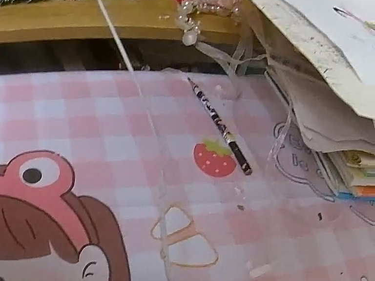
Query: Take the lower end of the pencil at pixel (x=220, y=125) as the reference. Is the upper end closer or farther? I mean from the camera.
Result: Farther.
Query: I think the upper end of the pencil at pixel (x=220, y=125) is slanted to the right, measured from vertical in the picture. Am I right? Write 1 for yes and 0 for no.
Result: 0
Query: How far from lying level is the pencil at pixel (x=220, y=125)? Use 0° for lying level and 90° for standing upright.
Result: 0 degrees.
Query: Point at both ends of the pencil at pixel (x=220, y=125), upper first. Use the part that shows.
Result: (x=188, y=77) and (x=249, y=174)
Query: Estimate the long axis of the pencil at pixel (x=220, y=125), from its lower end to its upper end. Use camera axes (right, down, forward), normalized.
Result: x=-0.38, y=-0.67, z=0.64
